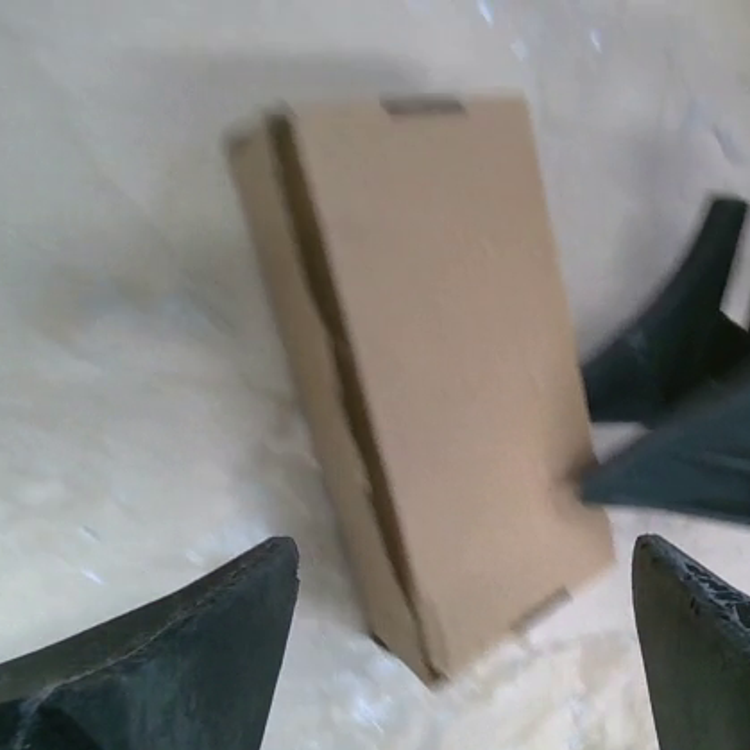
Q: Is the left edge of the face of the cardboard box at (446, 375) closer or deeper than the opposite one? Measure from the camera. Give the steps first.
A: Normal (right, down, forward): x=0.51, y=-0.01, z=-0.86
Result: closer
